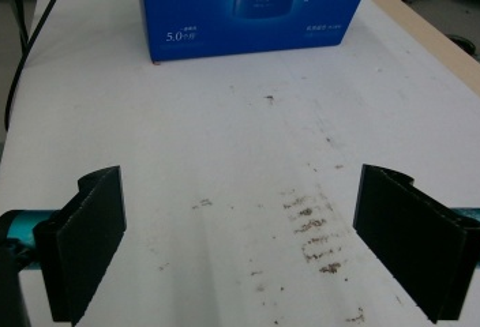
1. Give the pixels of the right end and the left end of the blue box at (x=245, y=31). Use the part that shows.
(x=355, y=26) and (x=144, y=36)
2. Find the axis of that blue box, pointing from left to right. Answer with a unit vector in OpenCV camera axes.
(0.94, -0.14, 0.30)
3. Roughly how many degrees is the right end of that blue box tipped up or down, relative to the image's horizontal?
up by 3°
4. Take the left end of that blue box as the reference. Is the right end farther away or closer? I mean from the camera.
farther away
